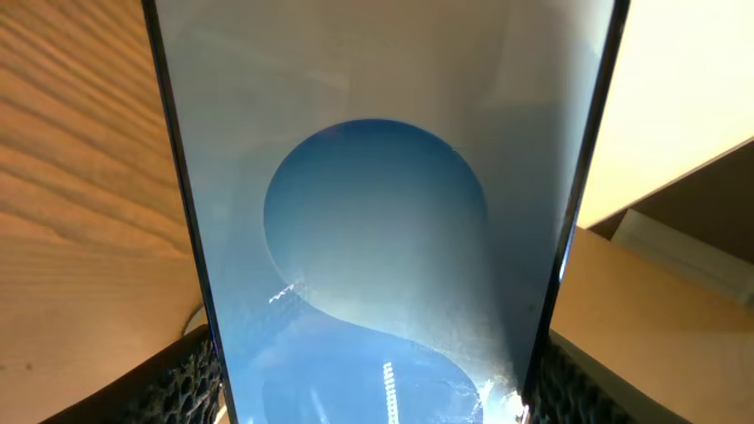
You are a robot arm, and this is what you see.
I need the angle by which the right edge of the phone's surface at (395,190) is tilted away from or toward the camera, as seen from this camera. 0 degrees
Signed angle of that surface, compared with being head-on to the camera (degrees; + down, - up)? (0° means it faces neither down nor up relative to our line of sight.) 17
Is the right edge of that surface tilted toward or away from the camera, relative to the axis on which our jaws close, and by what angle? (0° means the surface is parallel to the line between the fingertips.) toward by 2 degrees
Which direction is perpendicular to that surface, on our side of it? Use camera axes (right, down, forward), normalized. x=-0.04, y=0.34, z=-0.94
